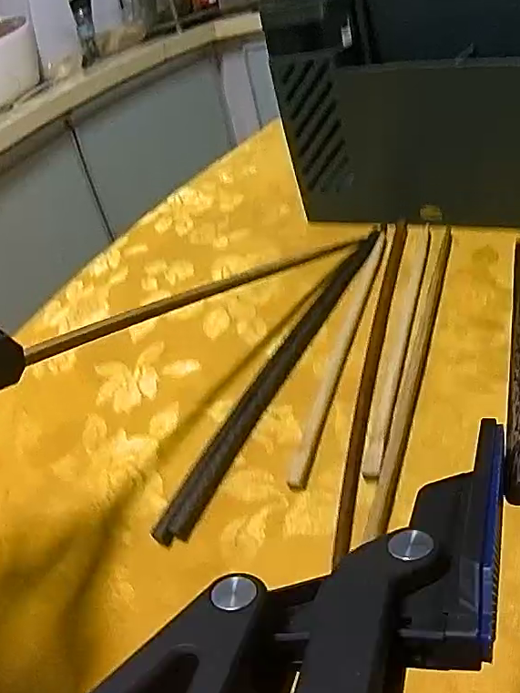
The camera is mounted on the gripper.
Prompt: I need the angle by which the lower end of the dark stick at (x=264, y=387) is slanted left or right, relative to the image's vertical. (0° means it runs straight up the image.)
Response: Left by 34°.

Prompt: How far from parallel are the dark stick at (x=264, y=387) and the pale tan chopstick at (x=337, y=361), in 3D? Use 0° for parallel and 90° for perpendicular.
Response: 10°.

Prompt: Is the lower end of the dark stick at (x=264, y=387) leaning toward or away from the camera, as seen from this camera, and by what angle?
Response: Toward the camera by 37°.

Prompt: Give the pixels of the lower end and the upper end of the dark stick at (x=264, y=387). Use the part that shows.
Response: (x=165, y=545) and (x=376, y=233)

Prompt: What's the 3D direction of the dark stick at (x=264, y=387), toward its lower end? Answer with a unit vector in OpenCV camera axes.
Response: [-0.50, 0.64, -0.58]

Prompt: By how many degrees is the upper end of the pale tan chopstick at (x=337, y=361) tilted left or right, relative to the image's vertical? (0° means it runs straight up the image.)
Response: Right by 19°.

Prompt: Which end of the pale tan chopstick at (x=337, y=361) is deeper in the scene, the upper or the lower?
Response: The upper end.

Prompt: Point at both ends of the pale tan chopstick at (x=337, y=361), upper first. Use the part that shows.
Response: (x=385, y=233) and (x=295, y=489)

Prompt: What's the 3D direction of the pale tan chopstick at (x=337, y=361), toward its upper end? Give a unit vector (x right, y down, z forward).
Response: [0.35, -0.65, 0.68]

